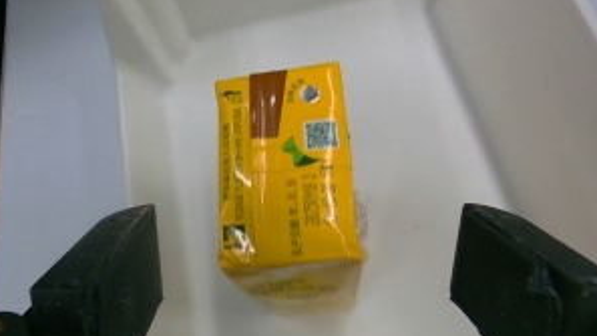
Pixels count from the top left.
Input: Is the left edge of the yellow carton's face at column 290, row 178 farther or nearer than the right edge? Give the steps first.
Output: Normal (right, down, forward): x=-0.12, y=-0.37, z=-0.92
Result: Farther.
